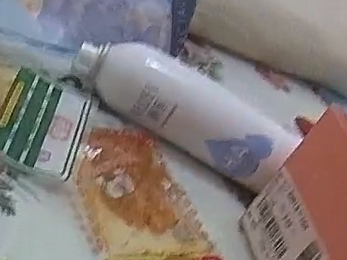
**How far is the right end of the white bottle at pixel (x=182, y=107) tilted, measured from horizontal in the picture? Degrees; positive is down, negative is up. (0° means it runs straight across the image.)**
31

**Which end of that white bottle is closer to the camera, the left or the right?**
The left end.

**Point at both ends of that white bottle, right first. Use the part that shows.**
(x=282, y=171) and (x=79, y=50)

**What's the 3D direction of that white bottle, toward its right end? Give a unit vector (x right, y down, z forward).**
x=0.85, y=0.50, z=0.14

